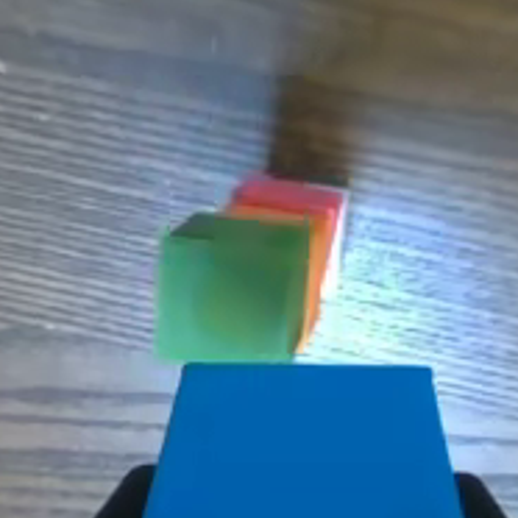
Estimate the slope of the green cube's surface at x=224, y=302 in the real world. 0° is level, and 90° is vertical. 5 degrees.
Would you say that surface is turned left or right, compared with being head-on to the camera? Left.
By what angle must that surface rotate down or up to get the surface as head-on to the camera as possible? Turn it up by 9 degrees.
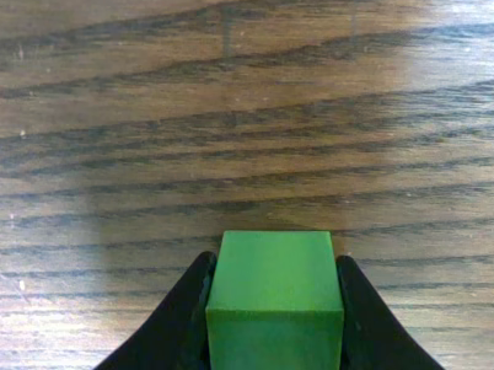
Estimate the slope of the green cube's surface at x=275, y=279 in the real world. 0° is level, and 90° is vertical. 86 degrees.
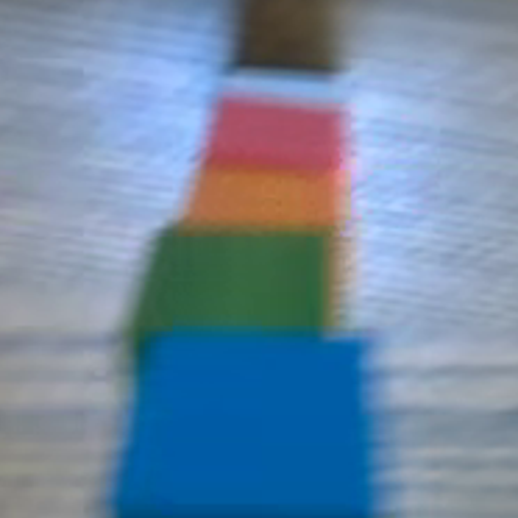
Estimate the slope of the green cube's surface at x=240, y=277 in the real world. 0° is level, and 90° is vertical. 86 degrees.
